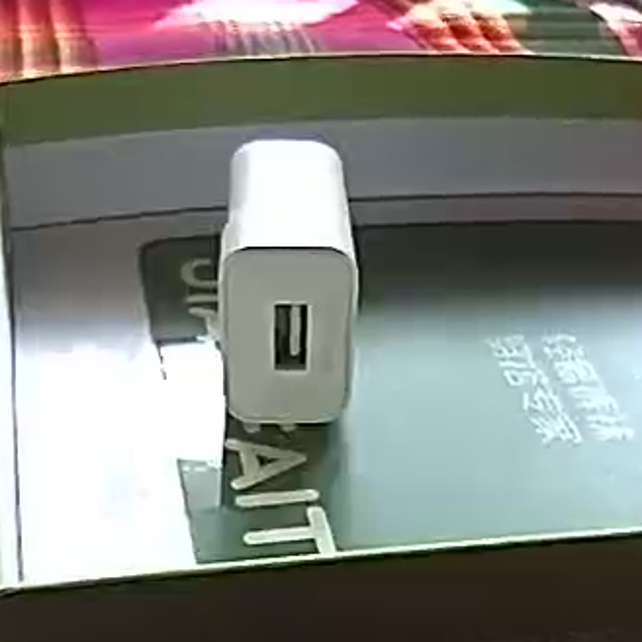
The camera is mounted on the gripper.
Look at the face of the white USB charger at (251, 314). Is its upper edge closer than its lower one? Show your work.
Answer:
Normal (right, down, forward): (0.01, 0.49, -0.87)
Result: Yep.
